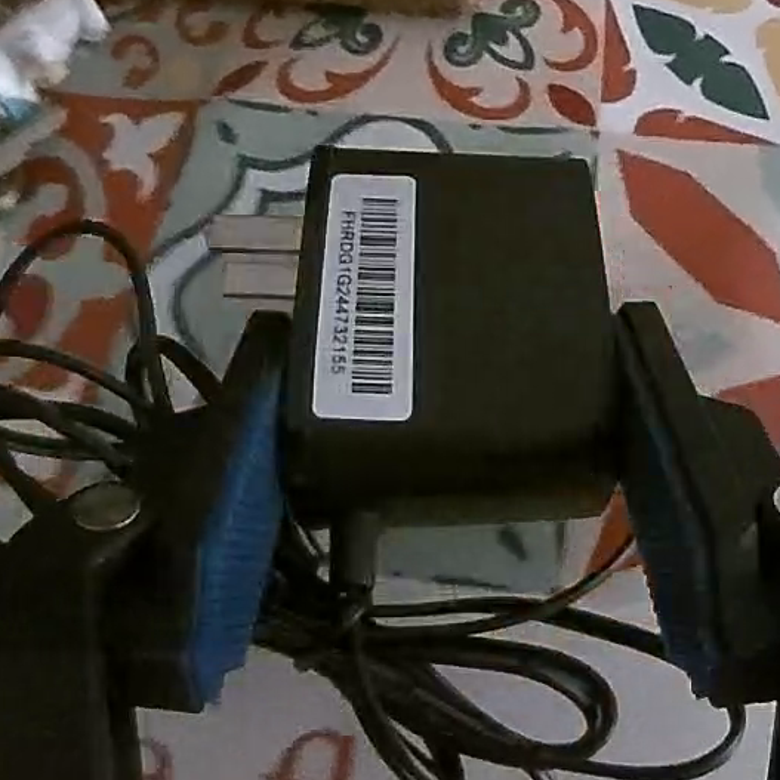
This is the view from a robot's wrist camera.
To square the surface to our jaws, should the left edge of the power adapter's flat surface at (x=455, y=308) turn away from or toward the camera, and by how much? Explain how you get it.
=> Normal (right, down, forward): (-0.01, -0.43, -0.90)
Line between the fingertips: (1.00, 0.01, -0.06)
Result: turn it 2 deg away from the camera
